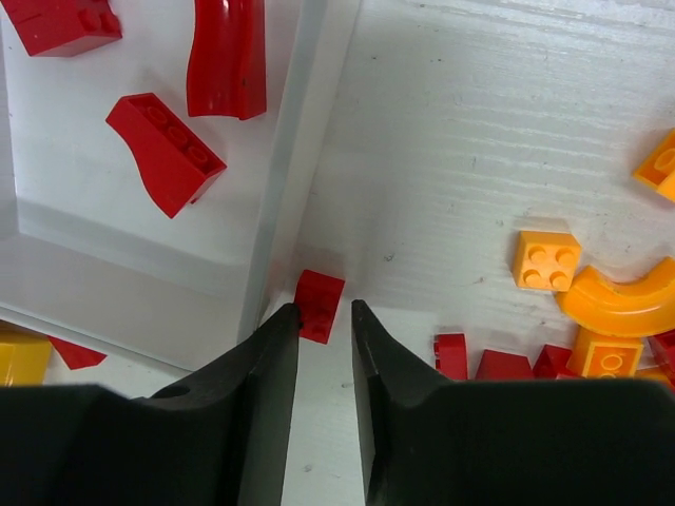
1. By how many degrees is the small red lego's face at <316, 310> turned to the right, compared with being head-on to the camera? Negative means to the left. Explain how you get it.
Normal (right, down, forward): (-0.08, 0.26, -0.96)
Result: -8
